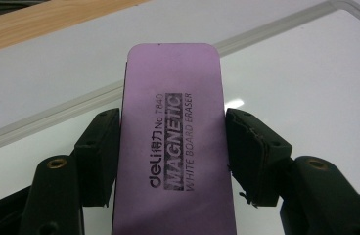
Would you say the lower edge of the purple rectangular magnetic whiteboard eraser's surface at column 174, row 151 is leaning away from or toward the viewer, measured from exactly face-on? toward the viewer
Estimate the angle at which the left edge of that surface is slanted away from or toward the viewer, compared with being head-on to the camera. toward the viewer by 3 deg
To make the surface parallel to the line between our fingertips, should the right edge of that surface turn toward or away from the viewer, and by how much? turn it away from the viewer by 2 deg
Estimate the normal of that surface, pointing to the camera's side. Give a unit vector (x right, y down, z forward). [0.08, -0.39, -0.92]
